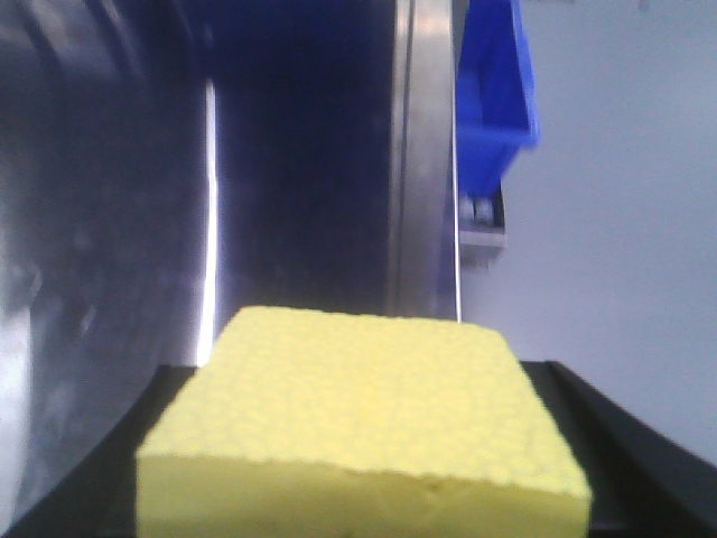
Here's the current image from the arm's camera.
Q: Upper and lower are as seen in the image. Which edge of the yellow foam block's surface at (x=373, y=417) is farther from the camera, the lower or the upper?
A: The upper edge.
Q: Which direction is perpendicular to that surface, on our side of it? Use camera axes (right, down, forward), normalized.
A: (0.07, -0.94, -0.34)
